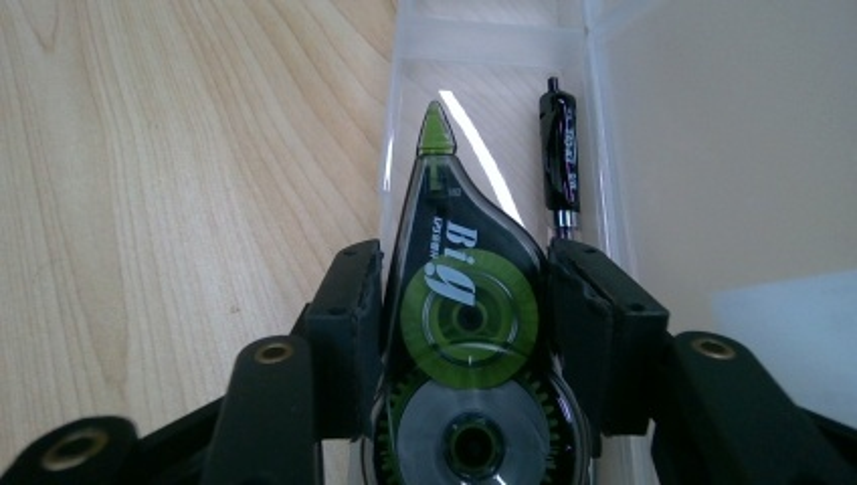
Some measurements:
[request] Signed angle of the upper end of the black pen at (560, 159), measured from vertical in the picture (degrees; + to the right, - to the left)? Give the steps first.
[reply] Ends: upper (555, 76); lower (565, 237)
Result: -3
